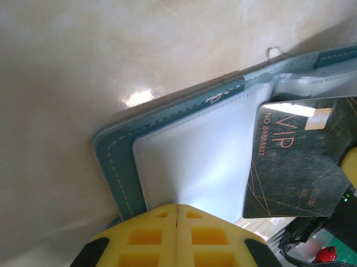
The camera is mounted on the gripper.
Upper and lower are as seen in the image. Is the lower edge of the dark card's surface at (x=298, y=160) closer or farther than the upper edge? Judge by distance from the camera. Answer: Farther.
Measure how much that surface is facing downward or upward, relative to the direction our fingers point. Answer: 11° downward.
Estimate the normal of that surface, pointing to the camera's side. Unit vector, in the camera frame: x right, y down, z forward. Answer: x=0.02, y=0.59, z=-0.81
